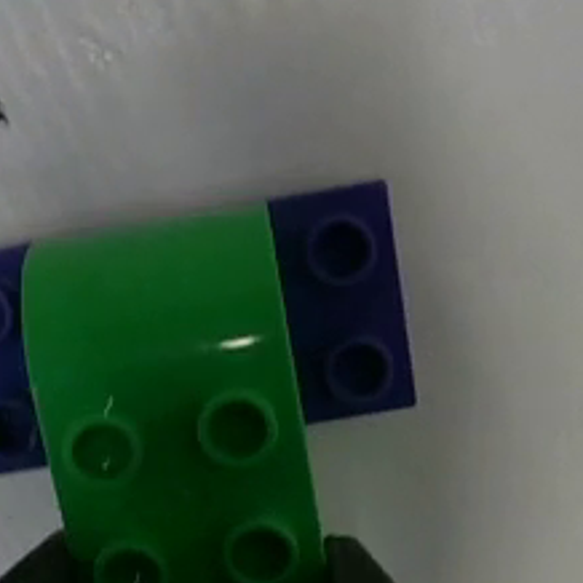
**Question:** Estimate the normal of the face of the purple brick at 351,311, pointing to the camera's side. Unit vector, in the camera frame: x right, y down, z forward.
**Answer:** (0.06, 0.14, -0.99)

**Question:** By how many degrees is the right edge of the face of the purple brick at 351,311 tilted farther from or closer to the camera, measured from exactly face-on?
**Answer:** Farther by 7°.

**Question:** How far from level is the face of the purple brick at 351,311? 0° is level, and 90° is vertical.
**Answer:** 3°.

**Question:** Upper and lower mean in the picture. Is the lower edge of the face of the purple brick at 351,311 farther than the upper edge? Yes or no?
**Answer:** Yes.

